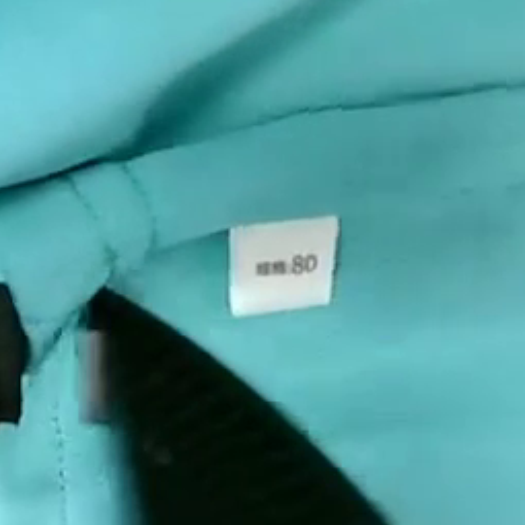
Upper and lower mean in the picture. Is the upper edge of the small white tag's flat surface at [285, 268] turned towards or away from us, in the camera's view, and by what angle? Towards us by 30 degrees
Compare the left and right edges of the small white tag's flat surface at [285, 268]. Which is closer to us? The left edge
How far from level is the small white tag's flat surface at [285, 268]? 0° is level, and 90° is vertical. 3 degrees
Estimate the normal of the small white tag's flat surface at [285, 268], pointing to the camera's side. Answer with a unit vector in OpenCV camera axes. (0.23, 0.48, -0.85)
